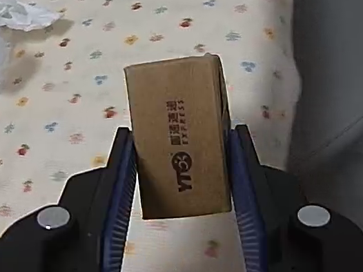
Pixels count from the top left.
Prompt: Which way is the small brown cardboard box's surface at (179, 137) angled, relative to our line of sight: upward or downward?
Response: Down.

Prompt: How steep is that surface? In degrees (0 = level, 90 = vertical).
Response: 44 degrees.

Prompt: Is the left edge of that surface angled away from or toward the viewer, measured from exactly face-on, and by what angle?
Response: Away by 4 degrees.

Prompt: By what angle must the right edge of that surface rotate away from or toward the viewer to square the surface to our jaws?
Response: Turn it away from the viewer by 4 degrees.

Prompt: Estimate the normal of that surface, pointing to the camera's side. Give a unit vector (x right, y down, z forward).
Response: x=-0.06, y=0.18, z=-0.98

